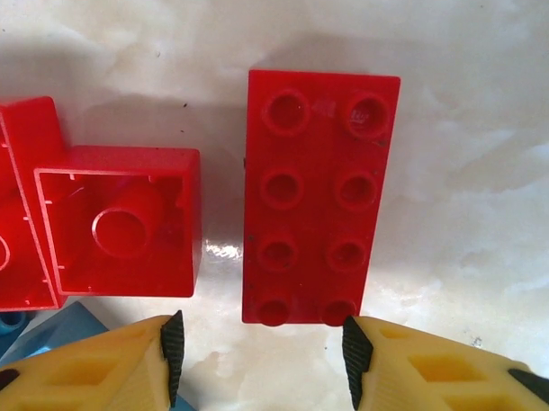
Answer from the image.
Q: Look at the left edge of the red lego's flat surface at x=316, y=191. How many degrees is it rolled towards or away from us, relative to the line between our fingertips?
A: 2° towards us
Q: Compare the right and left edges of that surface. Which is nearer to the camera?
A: the left edge
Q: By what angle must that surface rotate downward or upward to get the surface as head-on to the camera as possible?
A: turn it 18° upward
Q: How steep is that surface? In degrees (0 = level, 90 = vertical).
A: 3°
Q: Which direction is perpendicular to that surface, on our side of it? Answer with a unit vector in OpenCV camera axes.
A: x=0.08, y=0.34, z=-0.94
